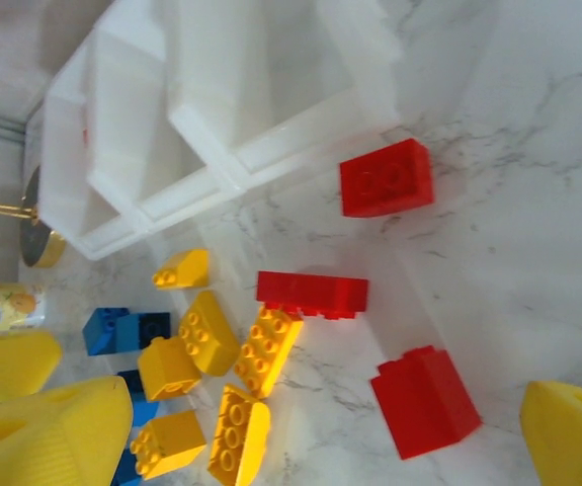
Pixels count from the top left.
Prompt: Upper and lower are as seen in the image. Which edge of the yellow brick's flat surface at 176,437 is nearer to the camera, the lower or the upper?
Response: Lower.

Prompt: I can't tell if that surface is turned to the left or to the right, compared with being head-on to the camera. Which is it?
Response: Right.

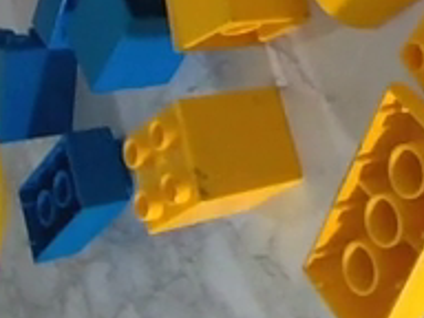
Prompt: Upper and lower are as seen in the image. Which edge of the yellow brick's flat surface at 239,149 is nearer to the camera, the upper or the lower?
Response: Lower.

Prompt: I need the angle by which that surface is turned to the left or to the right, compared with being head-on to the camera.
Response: Right by 34 deg.

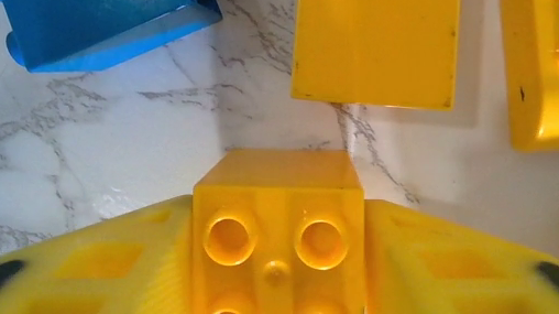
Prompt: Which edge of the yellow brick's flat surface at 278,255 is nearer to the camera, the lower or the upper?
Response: Upper.

